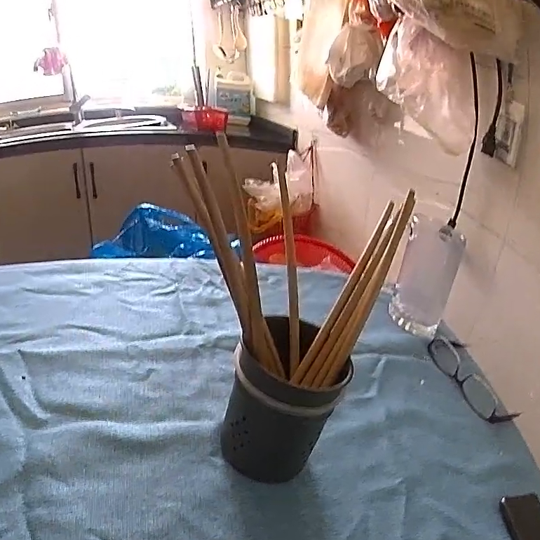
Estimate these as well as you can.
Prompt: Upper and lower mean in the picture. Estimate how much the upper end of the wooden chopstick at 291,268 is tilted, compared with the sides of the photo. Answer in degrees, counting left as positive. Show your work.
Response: Ends: upper 279,162; lower 294,374
Result: 4

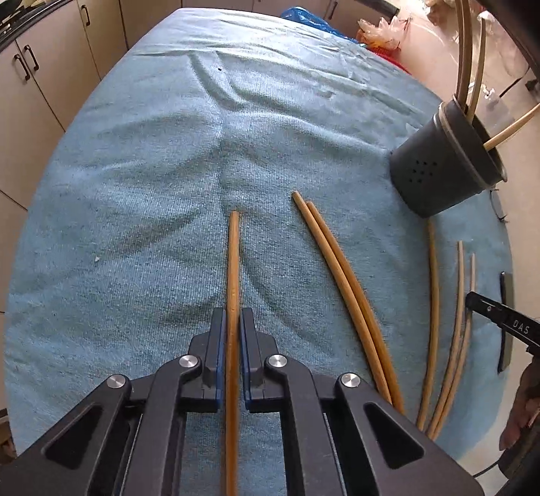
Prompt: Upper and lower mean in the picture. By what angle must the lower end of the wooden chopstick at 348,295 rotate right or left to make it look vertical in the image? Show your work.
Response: Ends: lower 387,404; upper 294,191
Result: turn it left by 24°

